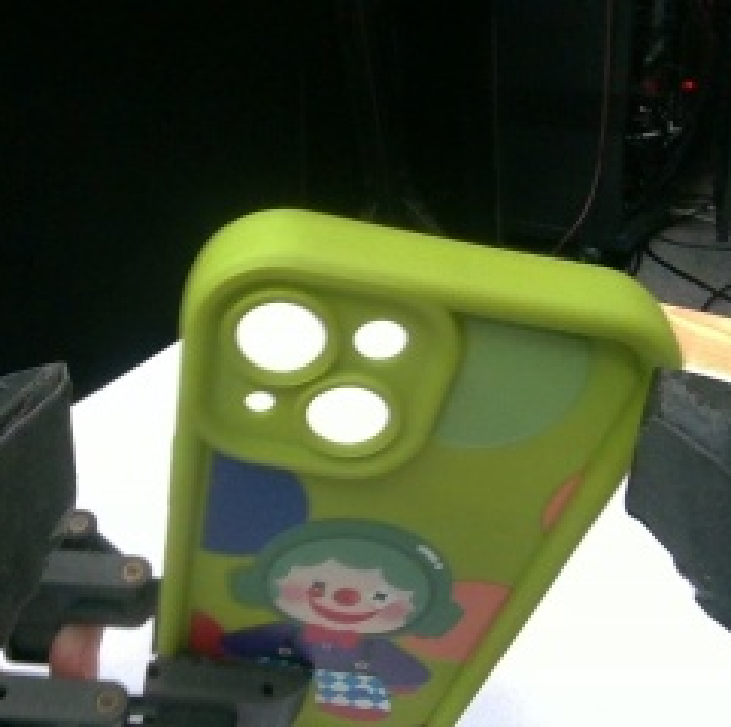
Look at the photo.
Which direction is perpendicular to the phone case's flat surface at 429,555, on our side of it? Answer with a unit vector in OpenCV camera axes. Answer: (-0.01, 0.62, -0.79)
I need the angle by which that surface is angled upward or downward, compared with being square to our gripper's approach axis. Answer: 20 deg down
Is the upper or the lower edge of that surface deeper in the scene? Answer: lower
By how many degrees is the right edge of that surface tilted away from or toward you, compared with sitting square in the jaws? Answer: 6 deg toward
